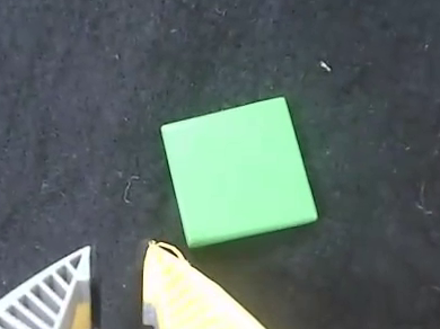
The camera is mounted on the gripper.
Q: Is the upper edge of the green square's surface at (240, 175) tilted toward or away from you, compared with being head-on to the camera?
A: away from me
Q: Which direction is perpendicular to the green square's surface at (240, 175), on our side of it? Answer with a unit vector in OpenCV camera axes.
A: (0.03, -0.22, -0.98)
